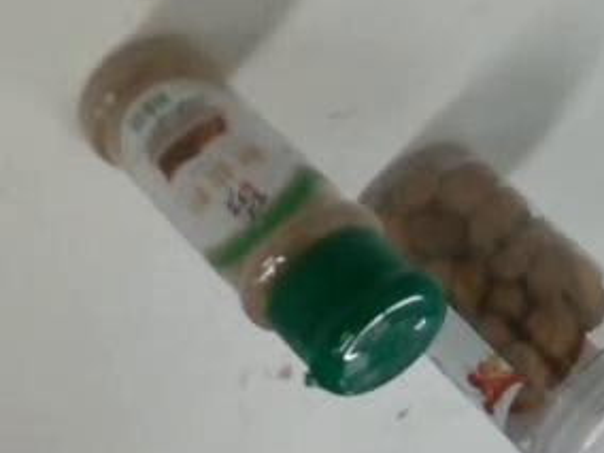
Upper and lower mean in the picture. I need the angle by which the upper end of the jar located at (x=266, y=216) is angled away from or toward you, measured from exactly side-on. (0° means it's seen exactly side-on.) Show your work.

Ends: upper (x=112, y=53); lower (x=407, y=366)
Axis, lower to upper (right, down, forward): x=-0.56, y=-0.63, z=0.54
Result: 35° away from me

